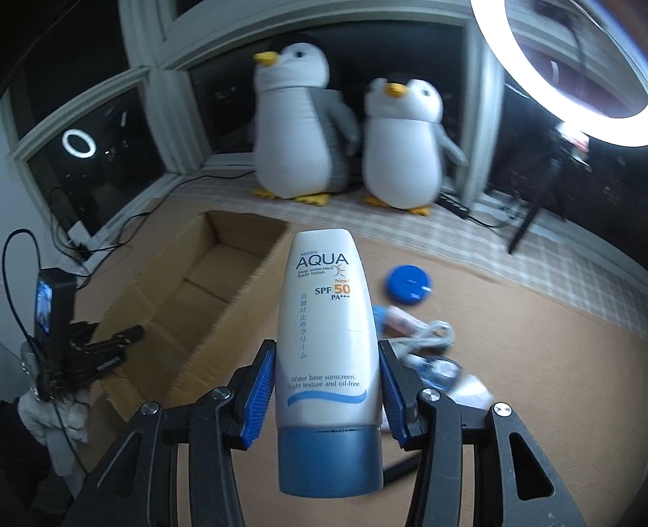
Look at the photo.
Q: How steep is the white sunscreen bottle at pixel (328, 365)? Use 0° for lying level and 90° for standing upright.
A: 6 degrees
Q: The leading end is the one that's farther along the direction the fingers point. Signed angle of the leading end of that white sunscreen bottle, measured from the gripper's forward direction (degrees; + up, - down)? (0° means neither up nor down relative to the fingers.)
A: 41
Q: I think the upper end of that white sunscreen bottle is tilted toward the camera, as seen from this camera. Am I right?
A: nope
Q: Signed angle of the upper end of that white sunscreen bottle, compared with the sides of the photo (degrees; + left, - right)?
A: 1
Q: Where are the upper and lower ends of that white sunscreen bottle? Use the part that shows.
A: (324, 229) and (331, 497)
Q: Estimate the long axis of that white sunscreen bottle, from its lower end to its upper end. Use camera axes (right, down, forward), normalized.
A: [-0.02, -0.78, 0.62]
